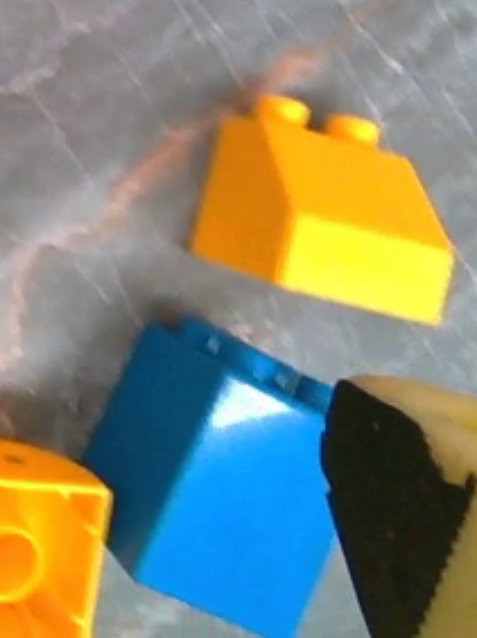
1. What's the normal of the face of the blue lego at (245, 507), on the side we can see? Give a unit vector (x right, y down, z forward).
[0.45, 0.22, -0.87]
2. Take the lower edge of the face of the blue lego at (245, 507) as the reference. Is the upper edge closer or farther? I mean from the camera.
Closer
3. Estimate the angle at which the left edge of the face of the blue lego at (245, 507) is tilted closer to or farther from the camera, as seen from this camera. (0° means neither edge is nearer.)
28° closer
